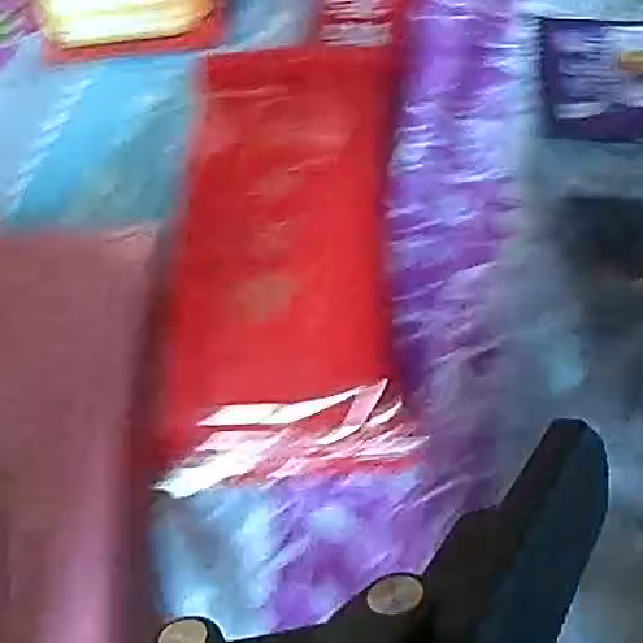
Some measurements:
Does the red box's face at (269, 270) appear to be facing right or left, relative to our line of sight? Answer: left
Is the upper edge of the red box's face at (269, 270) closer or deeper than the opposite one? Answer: deeper
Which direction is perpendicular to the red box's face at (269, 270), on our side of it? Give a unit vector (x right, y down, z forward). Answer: x=-0.26, y=-0.44, z=-0.86
